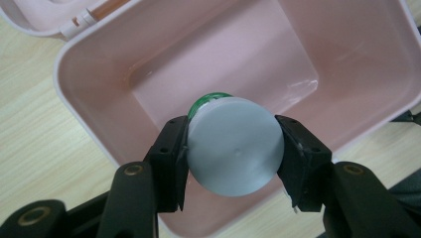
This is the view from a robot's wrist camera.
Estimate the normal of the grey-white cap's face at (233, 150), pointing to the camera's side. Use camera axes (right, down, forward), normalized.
(0.05, 0.12, -0.99)
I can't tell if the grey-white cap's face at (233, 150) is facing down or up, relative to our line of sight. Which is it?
down
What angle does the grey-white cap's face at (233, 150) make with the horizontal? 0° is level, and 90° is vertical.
4°
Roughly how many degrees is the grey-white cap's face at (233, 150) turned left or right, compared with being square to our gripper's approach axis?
right by 3°
